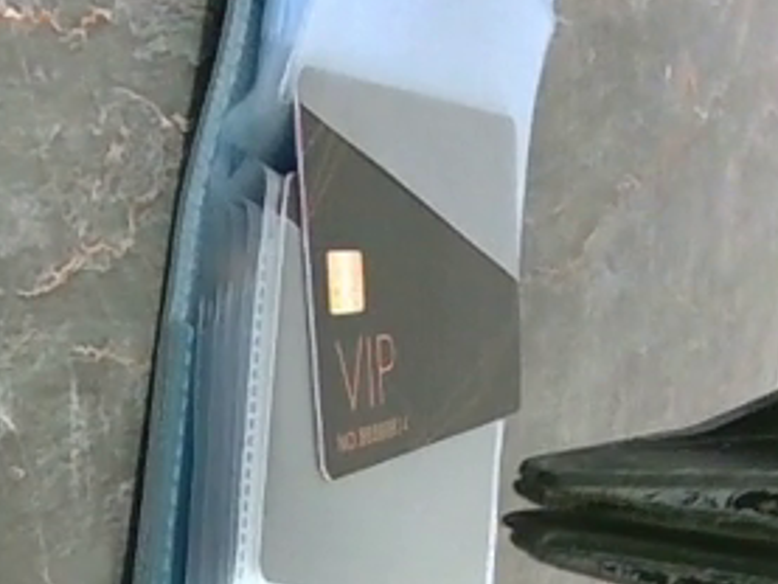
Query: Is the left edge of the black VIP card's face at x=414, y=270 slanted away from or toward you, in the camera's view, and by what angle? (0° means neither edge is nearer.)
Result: 67 deg toward
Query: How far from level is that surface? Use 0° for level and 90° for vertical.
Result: 5 deg
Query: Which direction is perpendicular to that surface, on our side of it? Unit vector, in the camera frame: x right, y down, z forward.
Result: [0.91, -0.05, -0.41]
